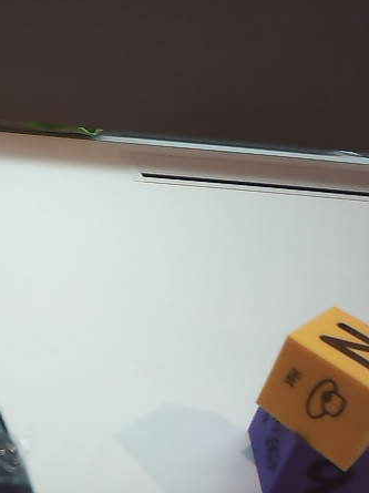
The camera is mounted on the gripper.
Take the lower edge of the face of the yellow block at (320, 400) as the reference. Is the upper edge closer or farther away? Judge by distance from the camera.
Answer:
closer
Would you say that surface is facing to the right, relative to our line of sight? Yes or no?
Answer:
no
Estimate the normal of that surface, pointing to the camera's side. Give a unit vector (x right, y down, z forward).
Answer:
[-0.58, 0.21, -0.78]
